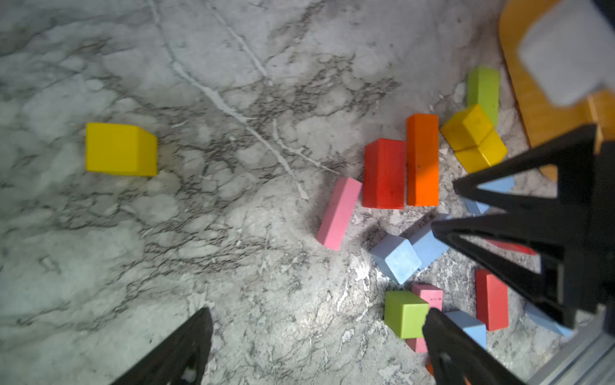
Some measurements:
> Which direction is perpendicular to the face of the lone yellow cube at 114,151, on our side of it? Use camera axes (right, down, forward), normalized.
(0.20, 0.02, -0.98)
